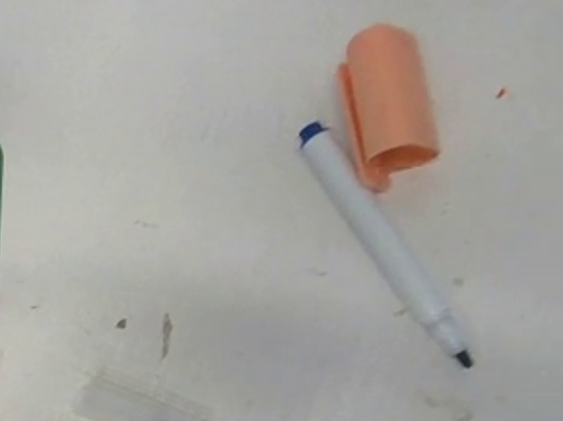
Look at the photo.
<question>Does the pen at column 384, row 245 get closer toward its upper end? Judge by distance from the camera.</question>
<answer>No.</answer>
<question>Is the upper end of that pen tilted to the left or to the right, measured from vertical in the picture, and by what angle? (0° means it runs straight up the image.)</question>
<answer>35° left.</answer>
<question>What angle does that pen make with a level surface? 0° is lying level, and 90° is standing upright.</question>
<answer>1°.</answer>
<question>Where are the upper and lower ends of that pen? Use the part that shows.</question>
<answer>column 302, row 129 and column 470, row 366</answer>
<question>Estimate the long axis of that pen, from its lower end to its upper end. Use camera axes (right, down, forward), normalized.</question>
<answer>[-0.53, -0.80, 0.30]</answer>
